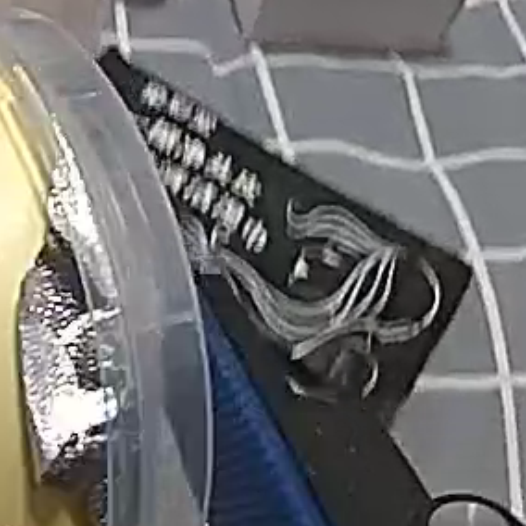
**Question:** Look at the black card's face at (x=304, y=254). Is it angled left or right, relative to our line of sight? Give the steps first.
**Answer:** Normal (right, down, forward): x=0.32, y=-0.59, z=-0.74
Result: right

